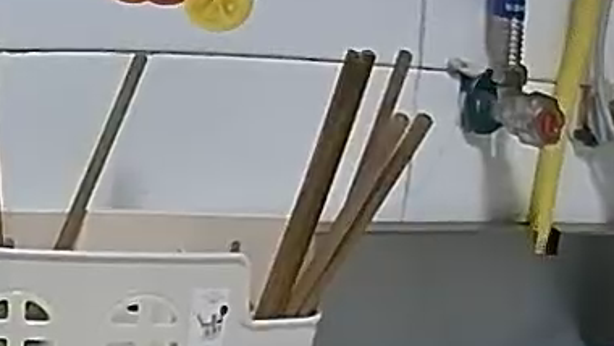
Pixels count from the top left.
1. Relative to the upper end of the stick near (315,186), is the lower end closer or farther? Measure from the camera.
farther
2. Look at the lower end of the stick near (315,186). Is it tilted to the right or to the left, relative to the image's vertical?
to the left
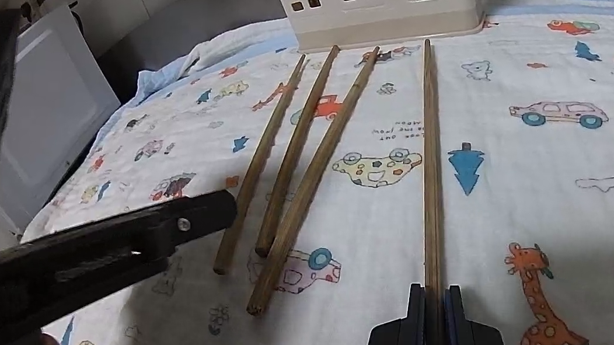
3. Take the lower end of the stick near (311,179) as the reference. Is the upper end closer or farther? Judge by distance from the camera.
farther
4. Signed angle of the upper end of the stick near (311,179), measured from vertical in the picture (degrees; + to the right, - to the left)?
25
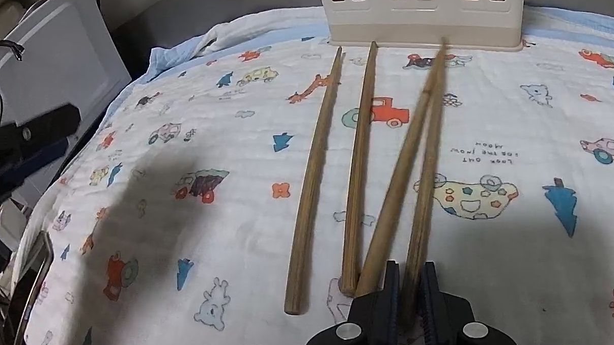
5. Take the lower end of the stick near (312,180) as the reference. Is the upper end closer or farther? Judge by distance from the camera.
farther
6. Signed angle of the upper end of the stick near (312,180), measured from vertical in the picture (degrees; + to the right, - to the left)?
11
